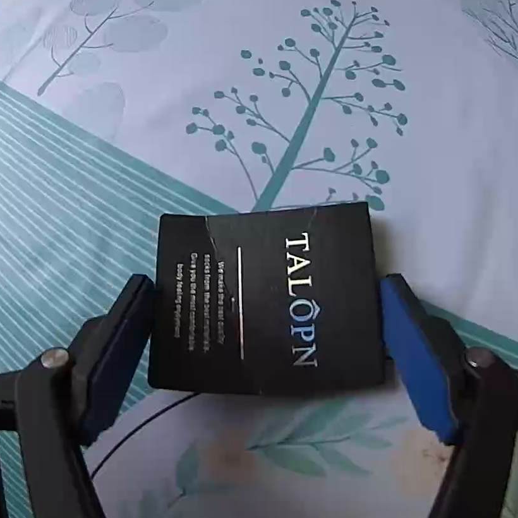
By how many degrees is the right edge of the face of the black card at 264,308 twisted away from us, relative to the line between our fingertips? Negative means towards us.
-3
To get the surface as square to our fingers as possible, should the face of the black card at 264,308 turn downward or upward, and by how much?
turn it 40 degrees down
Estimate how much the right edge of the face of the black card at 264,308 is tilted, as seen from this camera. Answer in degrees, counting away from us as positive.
-3
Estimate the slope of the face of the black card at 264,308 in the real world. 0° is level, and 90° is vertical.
1 degree
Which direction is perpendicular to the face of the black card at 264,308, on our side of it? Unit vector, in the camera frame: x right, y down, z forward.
(-0.07, -0.22, -0.97)
